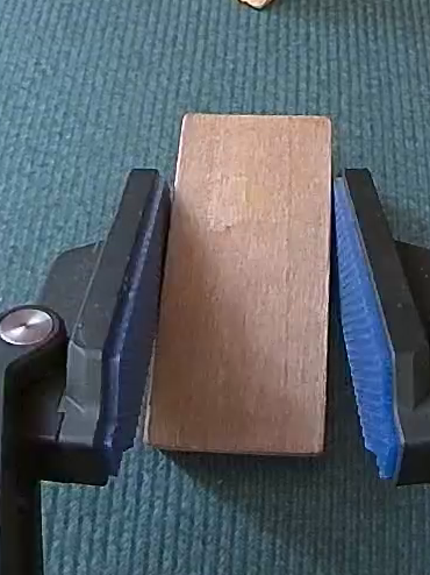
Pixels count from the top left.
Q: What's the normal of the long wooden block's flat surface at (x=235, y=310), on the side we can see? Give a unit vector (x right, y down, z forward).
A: x=-0.04, y=-0.22, z=-0.98
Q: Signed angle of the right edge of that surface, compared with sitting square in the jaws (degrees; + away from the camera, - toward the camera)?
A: 0
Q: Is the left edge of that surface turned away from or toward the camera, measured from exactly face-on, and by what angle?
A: 1 deg away from the camera
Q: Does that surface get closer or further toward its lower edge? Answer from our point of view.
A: Closer
